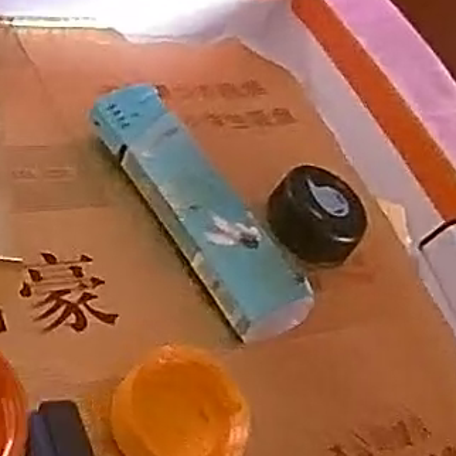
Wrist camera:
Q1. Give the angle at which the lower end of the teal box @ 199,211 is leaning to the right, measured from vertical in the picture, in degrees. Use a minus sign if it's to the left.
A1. 36

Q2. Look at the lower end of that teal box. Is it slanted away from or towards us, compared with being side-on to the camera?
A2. towards

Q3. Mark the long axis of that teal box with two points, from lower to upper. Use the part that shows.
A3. 286,333 and 109,90

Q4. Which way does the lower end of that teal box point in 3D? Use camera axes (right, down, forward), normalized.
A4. (0.56, 0.75, -0.35)

